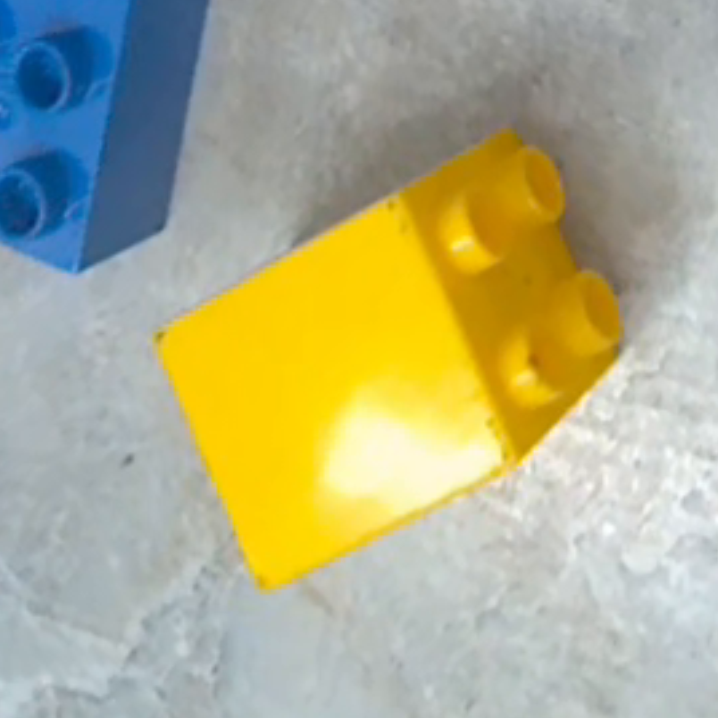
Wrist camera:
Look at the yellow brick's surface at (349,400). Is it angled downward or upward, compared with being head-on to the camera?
Downward.
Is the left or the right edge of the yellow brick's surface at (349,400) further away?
The left edge.
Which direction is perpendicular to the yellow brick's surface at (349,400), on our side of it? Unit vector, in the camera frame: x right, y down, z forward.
[-0.49, 0.31, -0.82]
